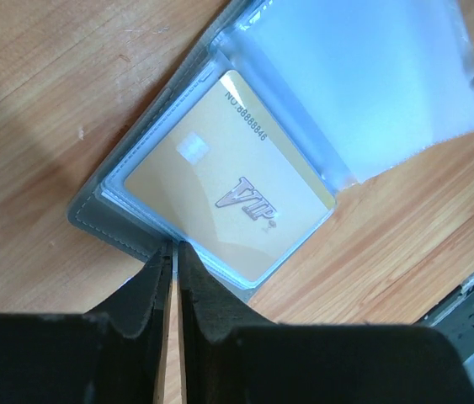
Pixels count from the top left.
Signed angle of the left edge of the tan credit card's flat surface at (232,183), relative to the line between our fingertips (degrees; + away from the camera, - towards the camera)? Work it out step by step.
Normal (right, down, forward): x=0.45, y=0.45, z=-0.77
Line between the fingertips: x=0.98, y=0.01, z=0.17
Result: -18

